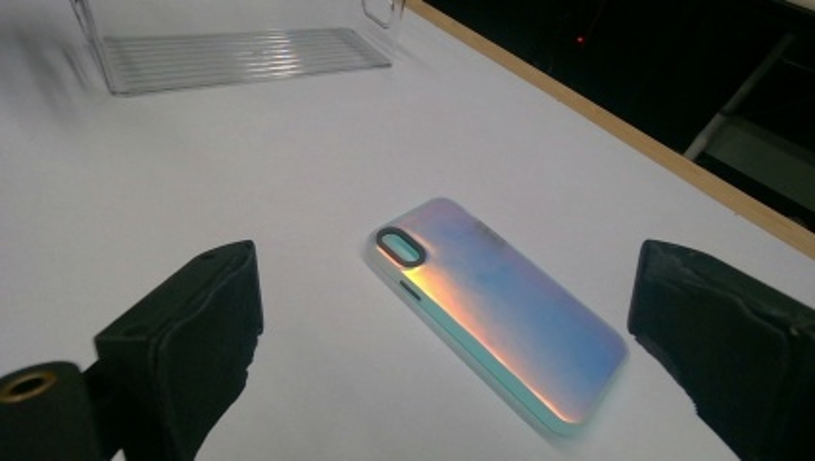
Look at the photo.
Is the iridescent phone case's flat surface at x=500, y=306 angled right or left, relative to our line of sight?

Right

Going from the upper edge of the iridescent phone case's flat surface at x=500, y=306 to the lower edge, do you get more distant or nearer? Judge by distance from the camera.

Nearer

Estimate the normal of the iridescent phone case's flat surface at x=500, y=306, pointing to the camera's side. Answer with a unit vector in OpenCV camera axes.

x=0.20, y=-0.69, z=-0.69

